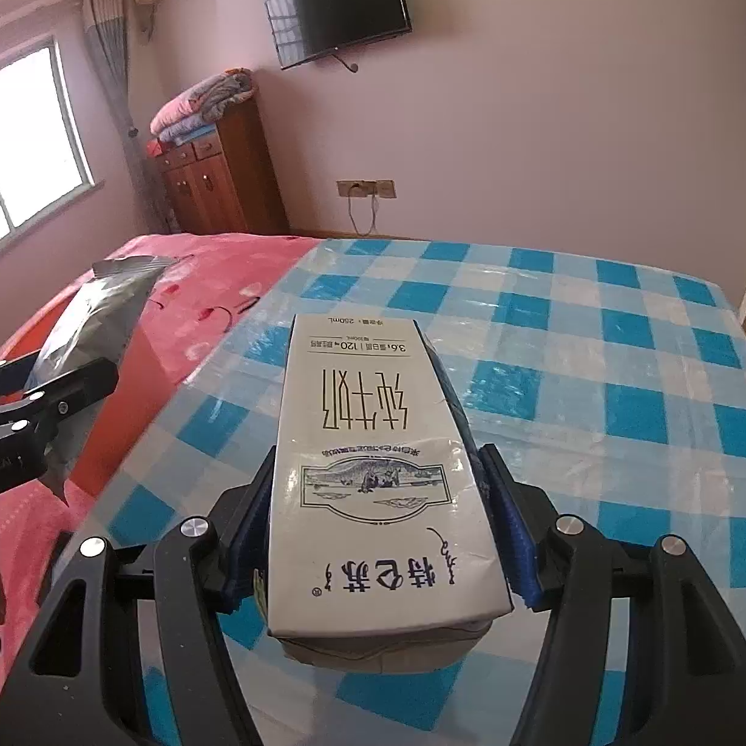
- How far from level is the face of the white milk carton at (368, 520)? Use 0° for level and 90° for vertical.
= 12 degrees
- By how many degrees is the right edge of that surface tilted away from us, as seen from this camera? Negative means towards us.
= 2
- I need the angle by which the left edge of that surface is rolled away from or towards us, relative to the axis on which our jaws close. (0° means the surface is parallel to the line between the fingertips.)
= towards by 4 degrees
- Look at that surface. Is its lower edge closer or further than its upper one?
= closer
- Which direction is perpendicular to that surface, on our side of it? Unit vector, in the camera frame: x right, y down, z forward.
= (0.04, -0.75, -0.66)
